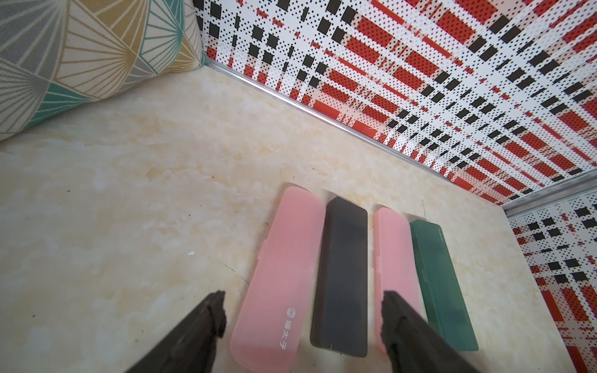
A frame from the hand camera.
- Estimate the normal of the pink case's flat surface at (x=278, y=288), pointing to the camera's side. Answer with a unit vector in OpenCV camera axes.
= [0.42, -0.41, -0.81]
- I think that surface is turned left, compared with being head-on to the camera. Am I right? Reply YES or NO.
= NO
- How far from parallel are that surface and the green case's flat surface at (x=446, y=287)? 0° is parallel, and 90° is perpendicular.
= 6 deg
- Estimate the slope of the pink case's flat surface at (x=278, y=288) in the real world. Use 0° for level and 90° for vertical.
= 4 deg
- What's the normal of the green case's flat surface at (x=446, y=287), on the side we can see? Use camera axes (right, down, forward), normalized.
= [0.33, -0.48, -0.81]
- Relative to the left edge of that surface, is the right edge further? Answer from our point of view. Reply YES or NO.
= YES
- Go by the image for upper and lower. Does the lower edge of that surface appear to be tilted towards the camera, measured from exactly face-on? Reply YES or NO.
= YES
